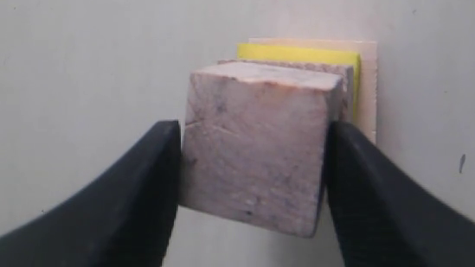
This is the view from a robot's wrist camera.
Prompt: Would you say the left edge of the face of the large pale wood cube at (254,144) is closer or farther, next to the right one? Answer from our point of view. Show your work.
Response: Normal (right, down, forward): [-0.23, 0.25, -0.94]
Result: farther

